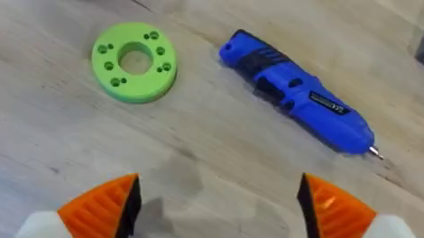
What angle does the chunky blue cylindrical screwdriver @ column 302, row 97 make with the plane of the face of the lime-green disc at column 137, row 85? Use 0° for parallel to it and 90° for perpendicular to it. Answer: 2°.
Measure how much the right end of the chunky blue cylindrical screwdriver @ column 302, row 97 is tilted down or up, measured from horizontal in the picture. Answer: 39° down.
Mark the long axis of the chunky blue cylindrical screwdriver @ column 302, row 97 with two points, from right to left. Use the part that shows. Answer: column 380, row 160 and column 228, row 38
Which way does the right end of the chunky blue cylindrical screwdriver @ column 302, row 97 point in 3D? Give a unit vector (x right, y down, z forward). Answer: [0.78, 0.62, -0.06]
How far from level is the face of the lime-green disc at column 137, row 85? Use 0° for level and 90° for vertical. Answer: 1°.
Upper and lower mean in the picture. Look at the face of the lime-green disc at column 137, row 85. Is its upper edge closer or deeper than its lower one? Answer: Deeper.
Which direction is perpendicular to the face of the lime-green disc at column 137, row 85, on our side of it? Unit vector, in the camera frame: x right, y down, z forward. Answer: [0.19, -0.28, -0.94]
